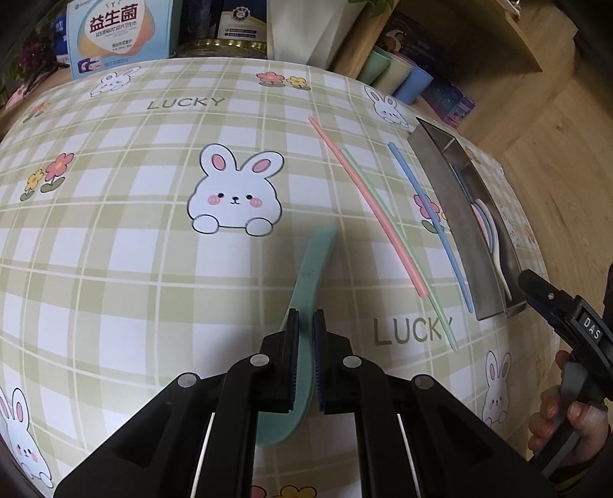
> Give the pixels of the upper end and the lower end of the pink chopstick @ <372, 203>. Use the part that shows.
<309, 117> and <426, 297>
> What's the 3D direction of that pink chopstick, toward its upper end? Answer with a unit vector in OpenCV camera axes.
(-0.44, -0.86, 0.27)
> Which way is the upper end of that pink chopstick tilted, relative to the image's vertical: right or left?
Left
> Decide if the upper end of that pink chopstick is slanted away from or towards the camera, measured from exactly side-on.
Away
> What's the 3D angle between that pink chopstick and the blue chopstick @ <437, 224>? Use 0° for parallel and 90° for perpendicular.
10°
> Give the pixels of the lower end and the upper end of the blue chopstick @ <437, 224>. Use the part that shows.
<471, 313> and <389, 142>
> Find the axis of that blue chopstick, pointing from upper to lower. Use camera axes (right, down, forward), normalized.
(0.28, 0.90, -0.34)
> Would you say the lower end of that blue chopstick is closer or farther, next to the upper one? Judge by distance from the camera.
Closer
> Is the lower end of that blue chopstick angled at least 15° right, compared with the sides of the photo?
Yes
